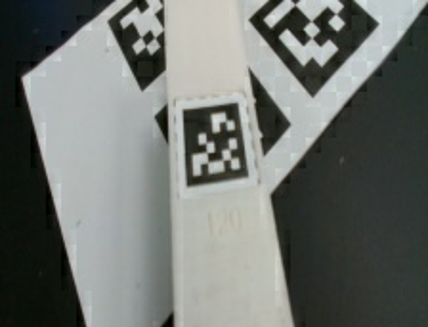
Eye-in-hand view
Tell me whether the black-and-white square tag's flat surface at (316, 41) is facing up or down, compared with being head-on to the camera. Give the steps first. Normal (right, down, forward): (-0.13, -0.65, -0.75)
Result: up
